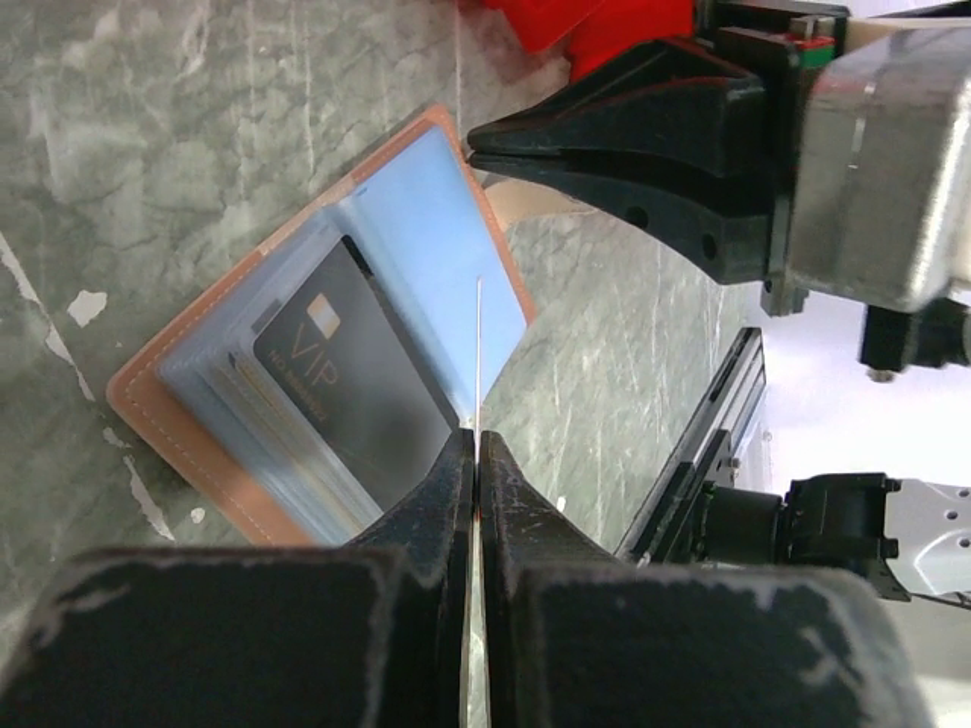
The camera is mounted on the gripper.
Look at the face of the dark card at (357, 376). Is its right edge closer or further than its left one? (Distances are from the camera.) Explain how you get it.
Normal (right, down, forward): (0.87, -0.09, -0.48)
Result: further
